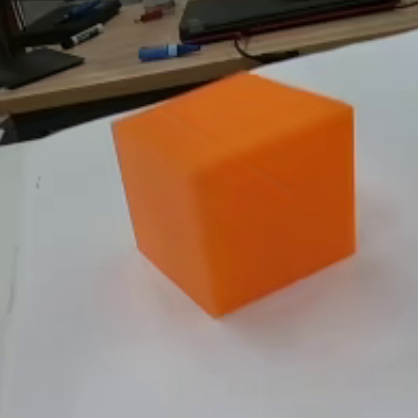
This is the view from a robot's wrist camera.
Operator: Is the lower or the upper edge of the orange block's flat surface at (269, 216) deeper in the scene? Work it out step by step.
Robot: Normal (right, down, forward): x=0.51, y=0.35, z=-0.78
Result: Lower.
